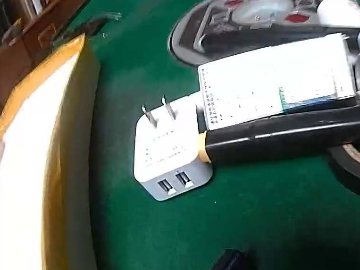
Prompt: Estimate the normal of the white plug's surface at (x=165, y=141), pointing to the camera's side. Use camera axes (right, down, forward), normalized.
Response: [-0.41, -0.60, -0.68]

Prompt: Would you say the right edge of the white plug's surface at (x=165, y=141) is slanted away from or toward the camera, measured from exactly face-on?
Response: Toward

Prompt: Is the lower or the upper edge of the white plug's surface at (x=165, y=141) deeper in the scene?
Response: Upper

